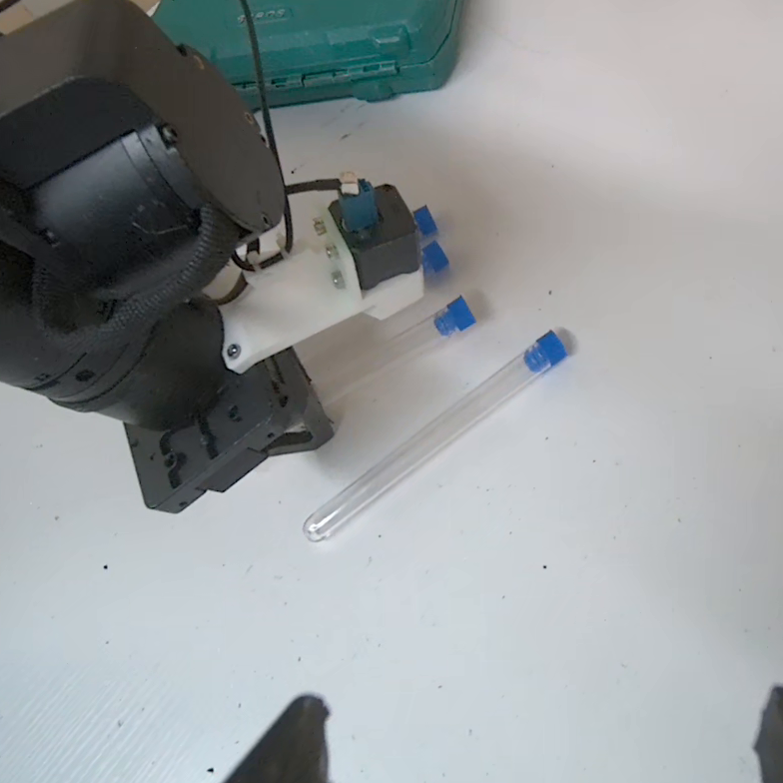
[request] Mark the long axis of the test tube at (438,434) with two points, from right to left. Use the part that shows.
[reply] (561,339) and (306,536)
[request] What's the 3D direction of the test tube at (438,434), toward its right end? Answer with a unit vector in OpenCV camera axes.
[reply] x=0.82, y=-0.58, z=-0.03
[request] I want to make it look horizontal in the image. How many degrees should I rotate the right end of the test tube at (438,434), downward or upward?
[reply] Turn it down by 38°
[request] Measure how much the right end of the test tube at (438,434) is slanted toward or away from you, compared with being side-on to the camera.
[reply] Toward by 1°
